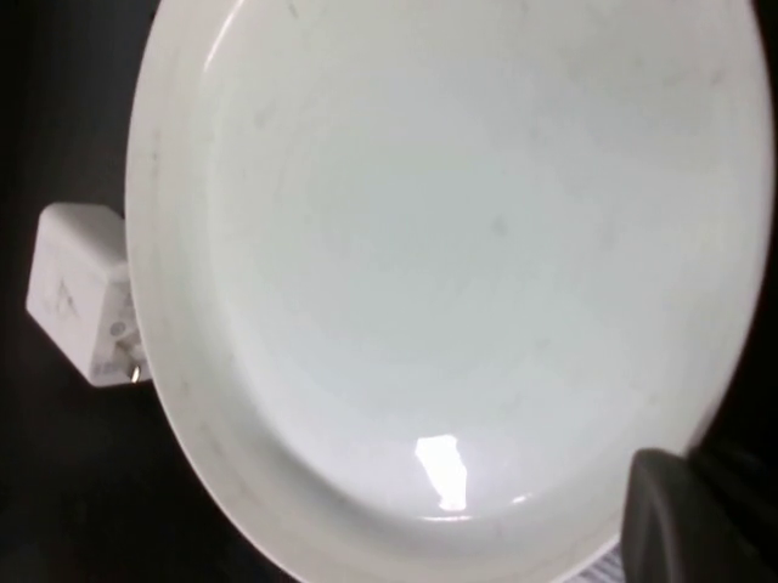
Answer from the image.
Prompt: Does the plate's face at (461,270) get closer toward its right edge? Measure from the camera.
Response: yes

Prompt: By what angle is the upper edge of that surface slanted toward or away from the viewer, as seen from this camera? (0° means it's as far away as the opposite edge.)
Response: 0 degrees

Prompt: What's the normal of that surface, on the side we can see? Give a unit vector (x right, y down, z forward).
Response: [-0.66, 0.02, -0.75]

